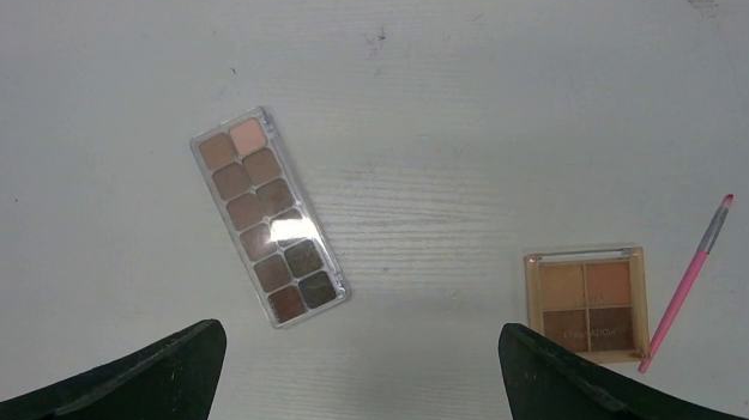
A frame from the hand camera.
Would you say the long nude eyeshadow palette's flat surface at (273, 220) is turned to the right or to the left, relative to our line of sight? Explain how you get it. Normal (right, down, forward): x=-0.08, y=-0.15, z=-0.99
Result: To the left
